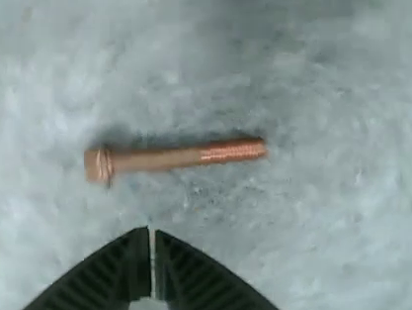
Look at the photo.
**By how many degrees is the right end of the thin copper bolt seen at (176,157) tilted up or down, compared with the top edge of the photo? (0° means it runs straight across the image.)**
Up by 7°

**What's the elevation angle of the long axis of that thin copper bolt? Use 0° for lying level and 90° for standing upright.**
0°

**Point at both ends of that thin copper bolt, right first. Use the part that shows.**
(266,146) and (85,168)

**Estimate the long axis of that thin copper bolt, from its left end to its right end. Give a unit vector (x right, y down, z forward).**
[0.99, -0.12, 0.04]

